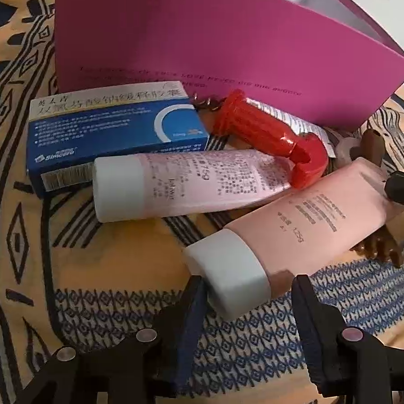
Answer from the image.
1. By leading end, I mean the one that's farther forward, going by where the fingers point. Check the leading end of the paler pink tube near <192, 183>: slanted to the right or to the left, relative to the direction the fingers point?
to the right
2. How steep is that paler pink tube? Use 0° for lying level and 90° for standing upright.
5°
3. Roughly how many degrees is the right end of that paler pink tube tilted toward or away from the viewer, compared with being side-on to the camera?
away from the viewer by 27°
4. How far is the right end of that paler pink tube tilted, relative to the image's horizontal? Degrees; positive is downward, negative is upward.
-6
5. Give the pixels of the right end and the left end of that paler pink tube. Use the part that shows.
<293, 174> and <93, 195>
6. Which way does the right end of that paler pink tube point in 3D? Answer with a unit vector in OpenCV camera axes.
[0.90, -0.12, 0.42]
